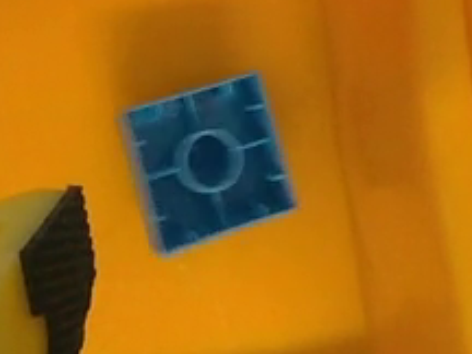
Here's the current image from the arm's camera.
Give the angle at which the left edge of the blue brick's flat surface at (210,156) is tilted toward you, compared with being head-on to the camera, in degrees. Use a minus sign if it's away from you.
6
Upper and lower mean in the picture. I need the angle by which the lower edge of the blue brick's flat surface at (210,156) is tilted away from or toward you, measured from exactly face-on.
2 degrees away
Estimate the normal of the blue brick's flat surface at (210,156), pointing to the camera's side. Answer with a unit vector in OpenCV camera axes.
[0.14, 0.06, -0.99]
